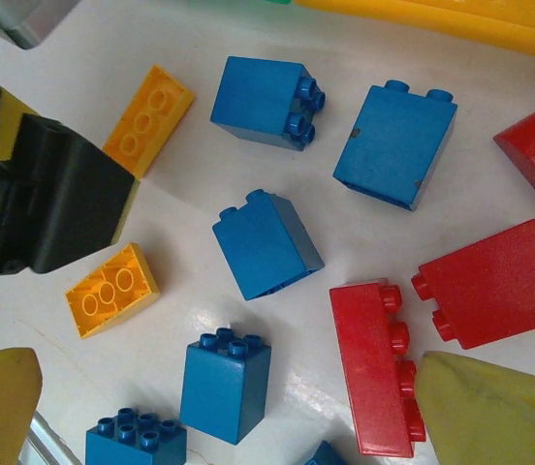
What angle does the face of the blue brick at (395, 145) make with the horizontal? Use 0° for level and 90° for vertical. 1 degree
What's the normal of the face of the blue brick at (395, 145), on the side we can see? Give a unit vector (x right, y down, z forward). [-0.37, -0.04, -0.93]
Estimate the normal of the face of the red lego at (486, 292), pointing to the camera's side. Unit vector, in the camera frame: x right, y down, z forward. [-0.38, -0.05, -0.92]
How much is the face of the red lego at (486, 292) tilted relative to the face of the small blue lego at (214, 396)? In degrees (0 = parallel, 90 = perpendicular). 1 degree
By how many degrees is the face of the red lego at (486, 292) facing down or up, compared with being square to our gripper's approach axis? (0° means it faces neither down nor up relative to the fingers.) 30 degrees up
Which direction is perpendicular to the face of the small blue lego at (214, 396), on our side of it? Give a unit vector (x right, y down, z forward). [-0.37, -0.03, -0.93]
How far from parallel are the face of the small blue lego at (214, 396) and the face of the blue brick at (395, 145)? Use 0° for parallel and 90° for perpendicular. 0 degrees
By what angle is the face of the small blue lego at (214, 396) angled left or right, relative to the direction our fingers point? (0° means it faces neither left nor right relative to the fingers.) 31 degrees left
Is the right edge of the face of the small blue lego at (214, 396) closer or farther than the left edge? Closer
